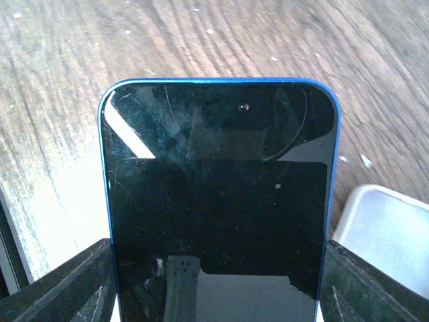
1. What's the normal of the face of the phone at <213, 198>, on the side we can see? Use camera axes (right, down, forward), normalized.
[0.00, 0.19, -0.98]
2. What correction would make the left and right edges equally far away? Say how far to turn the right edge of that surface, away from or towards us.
0 degrees
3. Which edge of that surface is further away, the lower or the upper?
lower
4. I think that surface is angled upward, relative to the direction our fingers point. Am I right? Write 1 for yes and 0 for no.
1
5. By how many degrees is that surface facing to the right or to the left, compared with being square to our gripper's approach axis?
0 degrees
